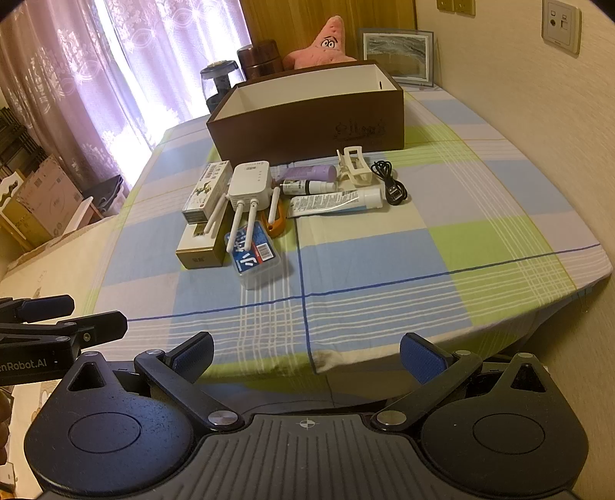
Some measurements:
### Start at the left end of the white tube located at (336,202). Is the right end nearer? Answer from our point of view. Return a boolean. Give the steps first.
Ends: right (385,195); left (287,210)
Axis, left to right (right, down, forward): (0.91, -0.09, -0.41)
Result: true

